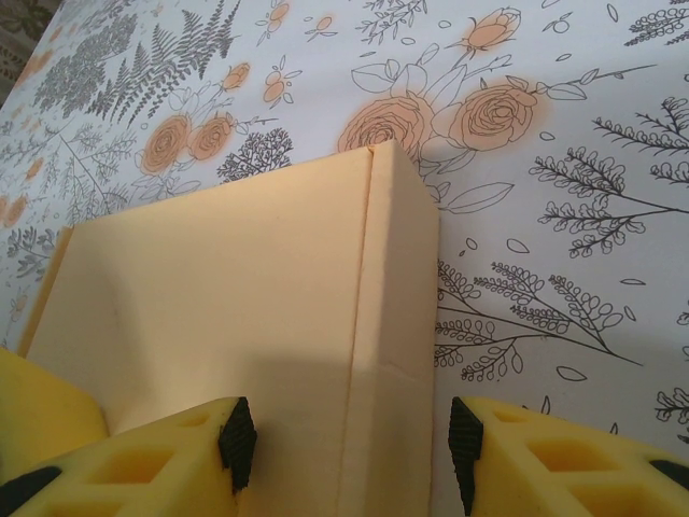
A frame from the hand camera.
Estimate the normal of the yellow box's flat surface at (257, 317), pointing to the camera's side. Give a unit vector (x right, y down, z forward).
x=-0.48, y=-0.32, z=-0.82

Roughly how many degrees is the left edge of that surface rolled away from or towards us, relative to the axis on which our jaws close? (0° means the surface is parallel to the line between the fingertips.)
away by 28 deg

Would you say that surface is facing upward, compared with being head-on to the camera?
yes

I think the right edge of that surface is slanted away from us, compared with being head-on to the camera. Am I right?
no

